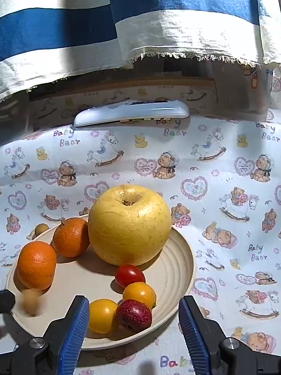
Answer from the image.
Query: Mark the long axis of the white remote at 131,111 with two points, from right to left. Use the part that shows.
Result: 189,109 and 73,119
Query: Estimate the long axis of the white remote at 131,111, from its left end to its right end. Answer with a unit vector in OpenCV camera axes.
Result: [0.98, -0.02, -0.19]
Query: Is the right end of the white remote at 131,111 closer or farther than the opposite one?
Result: closer
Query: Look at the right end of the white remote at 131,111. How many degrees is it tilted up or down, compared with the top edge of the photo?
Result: 5 deg up
